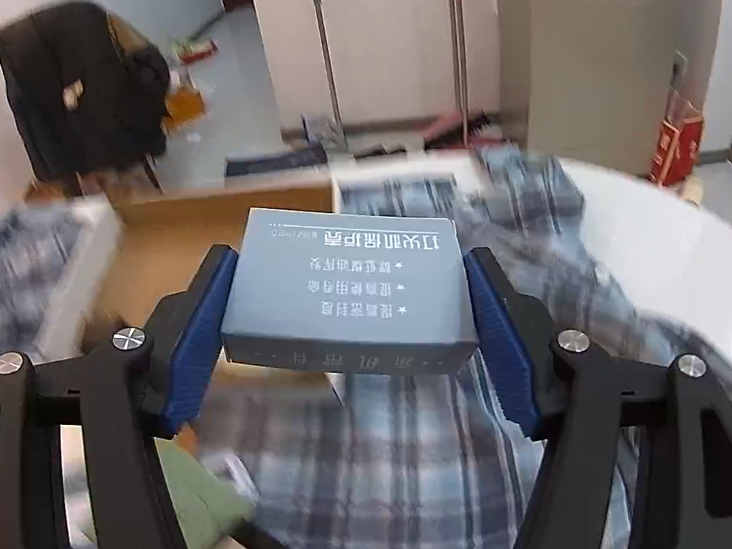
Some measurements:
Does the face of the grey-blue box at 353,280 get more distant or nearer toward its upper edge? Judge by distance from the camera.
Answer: more distant
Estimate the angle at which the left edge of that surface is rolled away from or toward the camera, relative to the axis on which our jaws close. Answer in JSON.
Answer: {"direction": "toward", "degrees": 3}
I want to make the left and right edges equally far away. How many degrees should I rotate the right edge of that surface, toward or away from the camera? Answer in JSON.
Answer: {"turn": "toward", "degrees": 5}
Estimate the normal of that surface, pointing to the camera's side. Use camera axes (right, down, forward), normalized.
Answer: [0.10, -0.47, -0.88]
